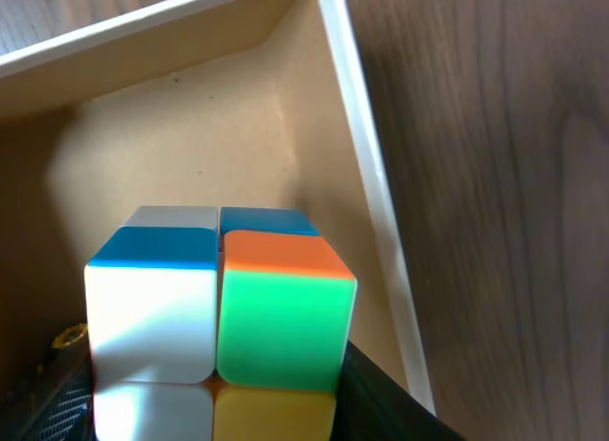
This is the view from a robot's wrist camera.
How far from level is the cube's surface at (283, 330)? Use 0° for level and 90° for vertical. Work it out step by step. Normal (right, down, forward): (0.18, 0.24, -0.95)
Up: (0.25, 0.22, -0.94)
Result: 4°
